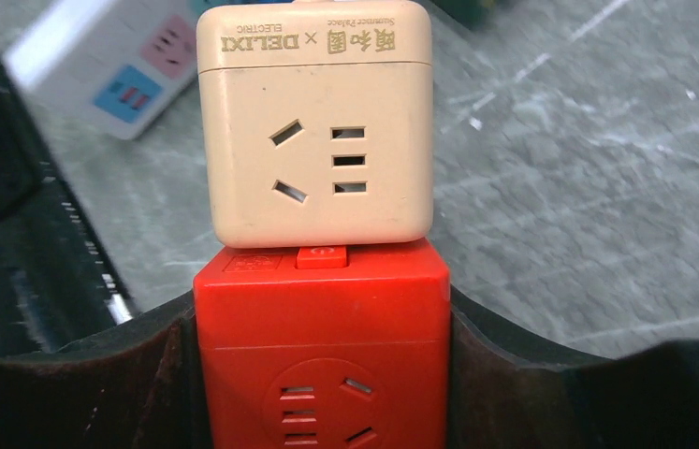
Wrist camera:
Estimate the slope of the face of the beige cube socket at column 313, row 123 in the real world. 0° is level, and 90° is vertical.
18°.

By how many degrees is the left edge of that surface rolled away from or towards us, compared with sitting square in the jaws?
Towards by 2°.

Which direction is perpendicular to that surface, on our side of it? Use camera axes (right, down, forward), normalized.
[0.02, 0.16, -0.99]

